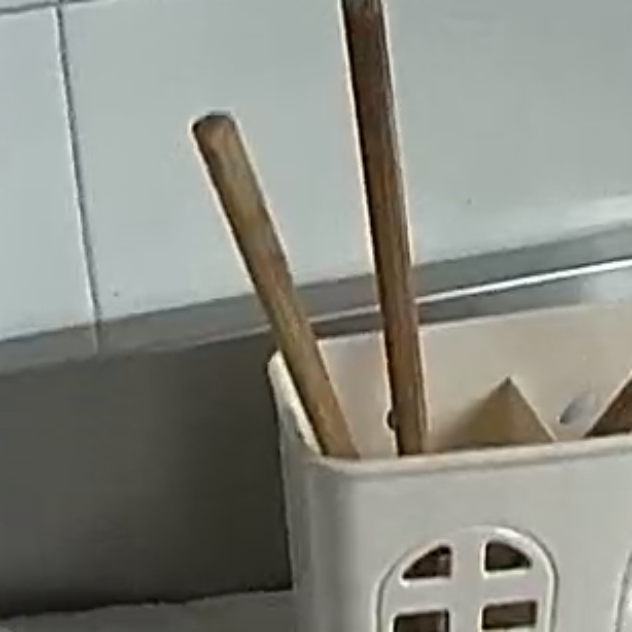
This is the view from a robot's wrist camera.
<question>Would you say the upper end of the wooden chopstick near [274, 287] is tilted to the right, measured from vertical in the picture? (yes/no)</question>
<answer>no</answer>
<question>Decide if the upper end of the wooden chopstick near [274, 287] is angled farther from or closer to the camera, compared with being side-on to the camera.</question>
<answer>closer</answer>
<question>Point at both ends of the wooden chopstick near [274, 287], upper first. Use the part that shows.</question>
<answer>[207, 113] and [341, 461]</answer>
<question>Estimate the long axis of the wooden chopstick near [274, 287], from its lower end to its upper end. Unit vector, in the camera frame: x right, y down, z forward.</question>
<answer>(-0.23, -0.65, -0.73)</answer>
